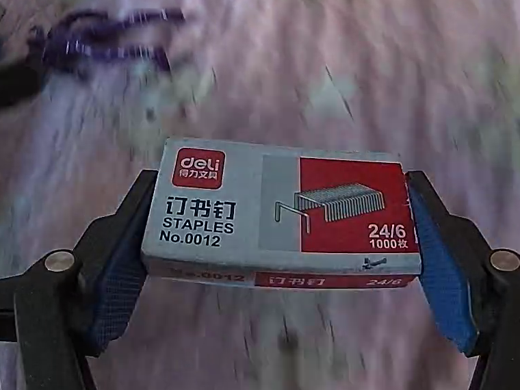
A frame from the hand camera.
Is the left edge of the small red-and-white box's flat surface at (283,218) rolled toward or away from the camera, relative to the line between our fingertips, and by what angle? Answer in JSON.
{"direction": "toward", "degrees": 5}
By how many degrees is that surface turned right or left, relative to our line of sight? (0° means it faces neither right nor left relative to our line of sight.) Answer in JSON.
{"direction": "right", "degrees": 6}
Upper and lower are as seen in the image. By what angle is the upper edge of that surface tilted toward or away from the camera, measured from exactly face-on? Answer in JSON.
{"direction": "away", "degrees": 27}
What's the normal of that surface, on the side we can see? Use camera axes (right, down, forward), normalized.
(0.04, -0.50, -0.86)
